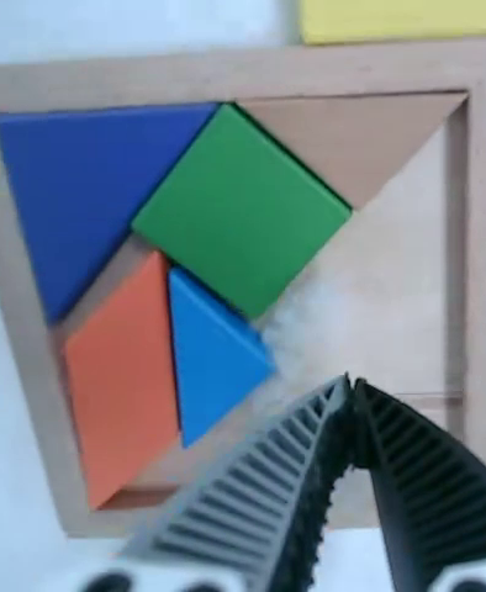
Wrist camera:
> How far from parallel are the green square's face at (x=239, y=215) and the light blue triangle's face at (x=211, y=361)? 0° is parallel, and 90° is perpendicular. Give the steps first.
Normal (right, down, forward): (-0.21, 0.37, -0.90)
Other normal: (-0.25, 0.40, -0.88)
Result: 3°.
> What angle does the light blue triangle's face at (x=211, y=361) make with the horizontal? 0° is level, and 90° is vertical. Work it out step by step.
Normal (right, down, forward): (-0.25, 0.40, -0.88)
Up: (-0.22, 0.36, -0.91)
Result: 3°.
